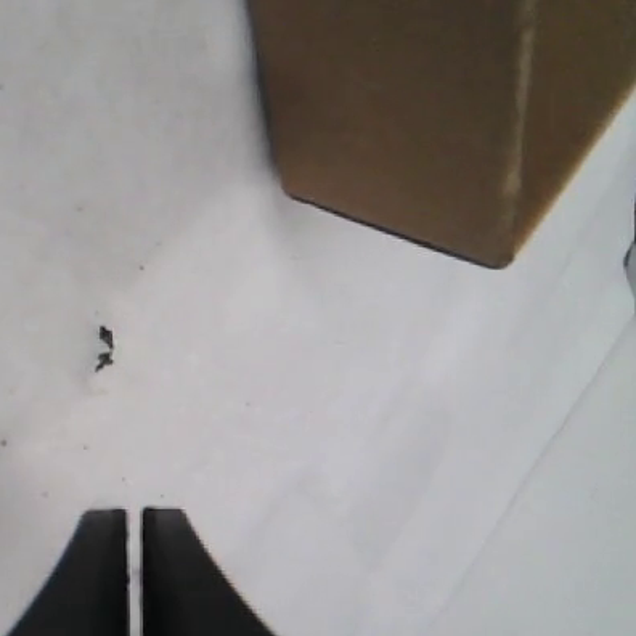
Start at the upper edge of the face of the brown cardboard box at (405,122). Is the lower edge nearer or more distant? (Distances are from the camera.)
more distant
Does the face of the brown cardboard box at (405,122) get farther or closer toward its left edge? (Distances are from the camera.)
farther
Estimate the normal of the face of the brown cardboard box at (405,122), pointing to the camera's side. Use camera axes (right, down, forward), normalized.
x=-0.52, y=0.71, z=-0.47
